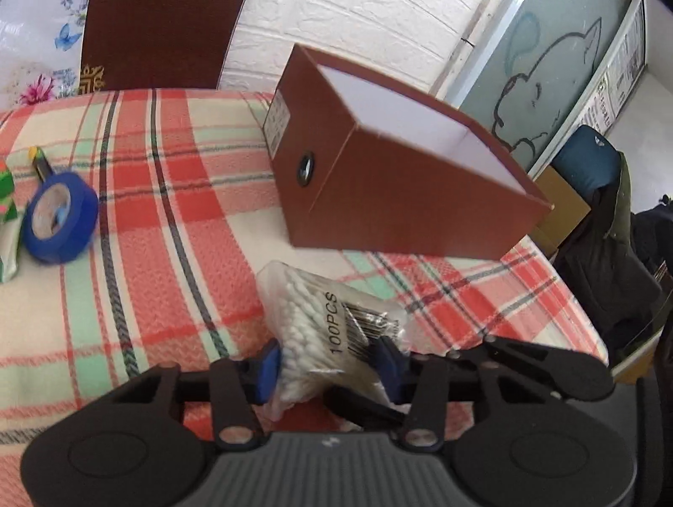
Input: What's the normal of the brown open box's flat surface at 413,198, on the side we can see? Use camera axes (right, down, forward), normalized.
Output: (0.25, 0.81, -0.53)
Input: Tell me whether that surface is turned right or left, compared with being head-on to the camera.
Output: Right.
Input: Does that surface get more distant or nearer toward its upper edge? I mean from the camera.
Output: Nearer.
